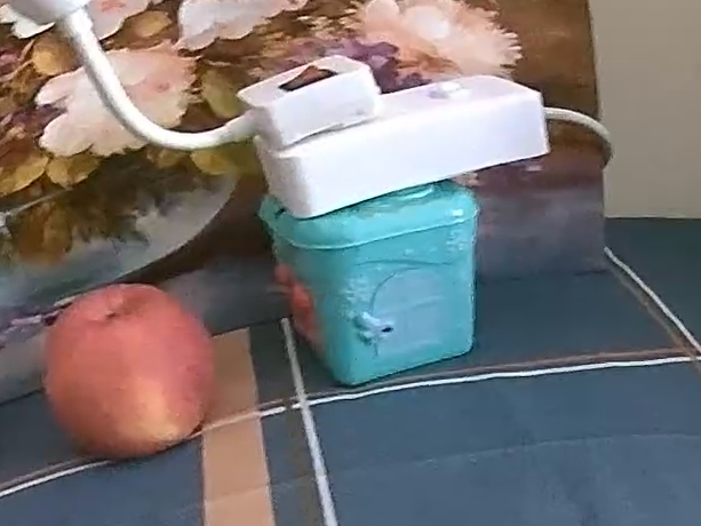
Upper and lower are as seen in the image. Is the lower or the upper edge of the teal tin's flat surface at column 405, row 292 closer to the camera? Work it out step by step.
Normal (right, down, forward): (0.36, 0.40, -0.84)
Result: the upper edge
